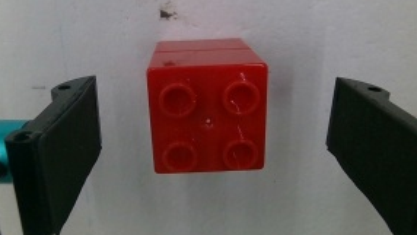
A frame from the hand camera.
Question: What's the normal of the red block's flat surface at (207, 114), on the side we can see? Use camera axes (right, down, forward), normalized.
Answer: (0.10, 0.39, -0.91)

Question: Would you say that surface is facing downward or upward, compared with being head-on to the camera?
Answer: downward

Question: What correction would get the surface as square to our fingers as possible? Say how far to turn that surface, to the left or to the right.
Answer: turn it 1 deg to the left

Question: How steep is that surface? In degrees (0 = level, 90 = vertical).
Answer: 1 deg

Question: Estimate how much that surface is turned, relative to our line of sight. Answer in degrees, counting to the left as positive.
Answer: -6

